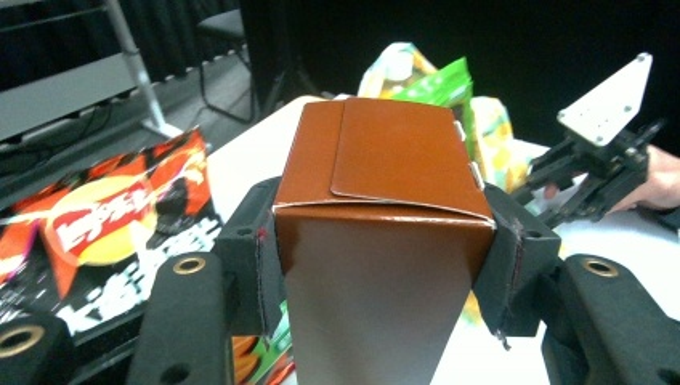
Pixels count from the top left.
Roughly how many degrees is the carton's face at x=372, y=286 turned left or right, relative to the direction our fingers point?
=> 3 degrees left
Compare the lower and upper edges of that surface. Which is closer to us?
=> upper
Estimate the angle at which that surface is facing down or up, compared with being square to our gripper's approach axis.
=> 17 degrees down
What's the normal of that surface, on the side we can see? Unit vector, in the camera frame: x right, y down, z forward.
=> (-0.05, 0.58, -0.81)
